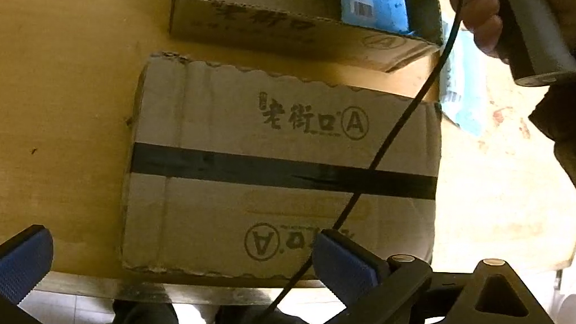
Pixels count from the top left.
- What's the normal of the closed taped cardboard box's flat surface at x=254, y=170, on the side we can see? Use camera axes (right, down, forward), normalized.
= (0.38, -0.09, -0.92)
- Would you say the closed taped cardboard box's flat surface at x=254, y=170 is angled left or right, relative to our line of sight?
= right
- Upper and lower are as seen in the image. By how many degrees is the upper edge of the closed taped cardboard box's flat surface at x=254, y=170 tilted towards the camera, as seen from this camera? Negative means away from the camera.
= -4
